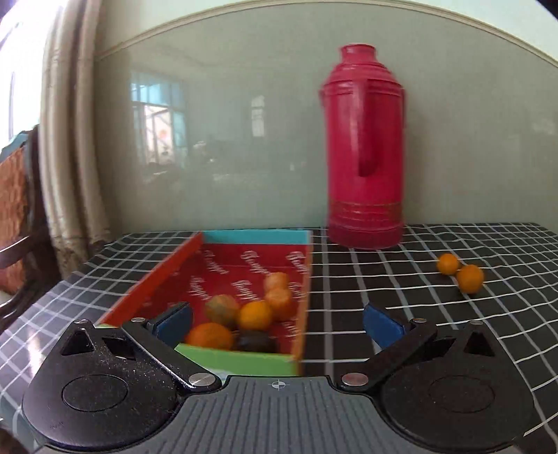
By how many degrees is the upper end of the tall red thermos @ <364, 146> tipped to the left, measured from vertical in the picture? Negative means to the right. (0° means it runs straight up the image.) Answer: 1
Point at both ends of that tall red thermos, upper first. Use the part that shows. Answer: <356, 43> and <361, 250>
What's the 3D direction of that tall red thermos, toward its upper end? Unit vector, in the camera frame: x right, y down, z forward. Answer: [-0.07, -0.94, -0.34]
